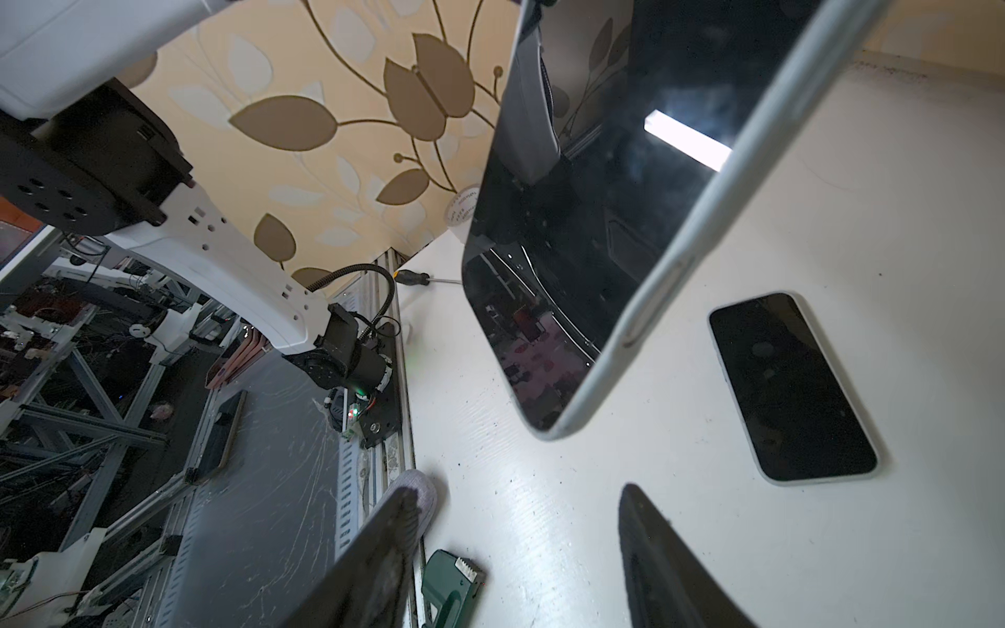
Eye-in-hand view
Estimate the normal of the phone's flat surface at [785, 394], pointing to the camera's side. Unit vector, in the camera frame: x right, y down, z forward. x=-0.53, y=-0.50, z=-0.68
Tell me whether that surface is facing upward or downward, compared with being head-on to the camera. upward
